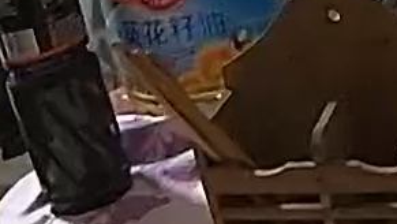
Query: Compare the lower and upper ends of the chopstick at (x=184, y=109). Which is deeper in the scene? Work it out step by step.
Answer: Ends: lower (x=244, y=172); upper (x=124, y=45)
Axis, upper to lower (right, down, forward): [0.60, 0.64, 0.47]
Result: the lower end
